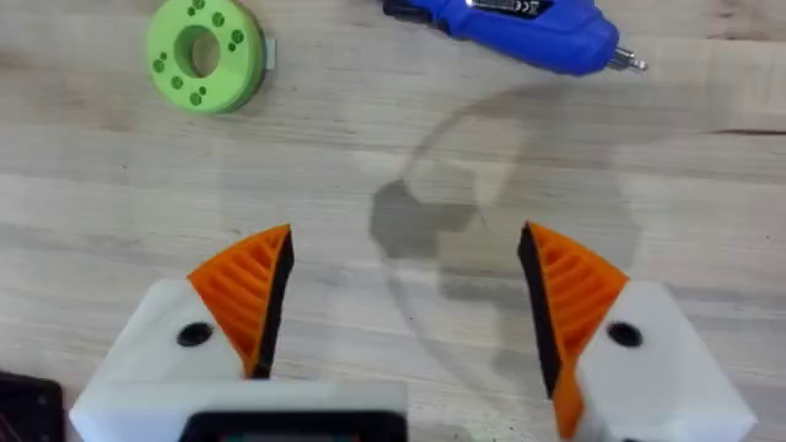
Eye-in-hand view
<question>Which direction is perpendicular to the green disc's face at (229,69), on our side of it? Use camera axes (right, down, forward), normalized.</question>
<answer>(-0.18, 0.18, -0.97)</answer>
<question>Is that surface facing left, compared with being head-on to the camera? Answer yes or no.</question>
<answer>Yes</answer>
